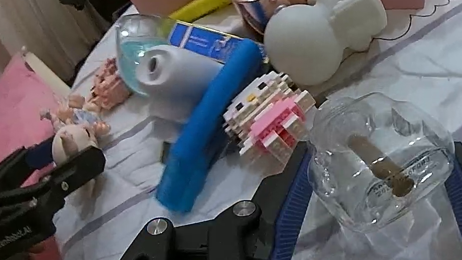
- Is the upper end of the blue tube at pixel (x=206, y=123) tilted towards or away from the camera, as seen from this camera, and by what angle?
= 7° away from the camera
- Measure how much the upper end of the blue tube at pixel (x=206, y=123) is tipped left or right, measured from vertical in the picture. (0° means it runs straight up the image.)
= 27° right
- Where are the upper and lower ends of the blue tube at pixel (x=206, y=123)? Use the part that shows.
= (x=253, y=41) and (x=167, y=208)
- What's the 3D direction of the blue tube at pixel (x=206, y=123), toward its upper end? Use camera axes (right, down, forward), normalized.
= x=0.47, y=-0.87, z=0.13
